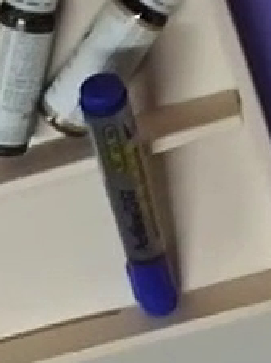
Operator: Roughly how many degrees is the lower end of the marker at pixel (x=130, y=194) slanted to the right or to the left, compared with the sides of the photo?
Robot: right by 15 degrees
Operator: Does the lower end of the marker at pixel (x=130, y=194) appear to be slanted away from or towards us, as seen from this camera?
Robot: away
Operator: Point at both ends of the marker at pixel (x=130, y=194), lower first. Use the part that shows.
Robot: (x=162, y=317) and (x=98, y=73)
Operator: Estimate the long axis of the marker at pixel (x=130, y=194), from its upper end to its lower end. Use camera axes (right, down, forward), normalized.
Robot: x=0.18, y=0.69, z=0.70
